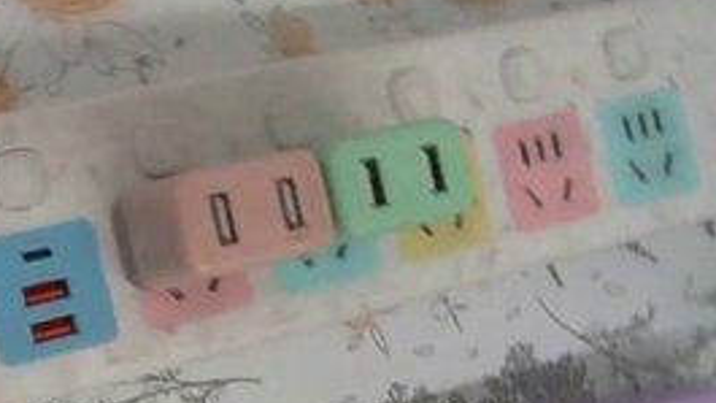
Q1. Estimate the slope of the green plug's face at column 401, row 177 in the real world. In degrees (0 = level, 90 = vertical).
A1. 1 degree

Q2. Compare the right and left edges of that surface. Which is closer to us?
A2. left

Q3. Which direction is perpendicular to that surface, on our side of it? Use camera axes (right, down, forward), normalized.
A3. x=0.54, y=-0.11, z=-0.84

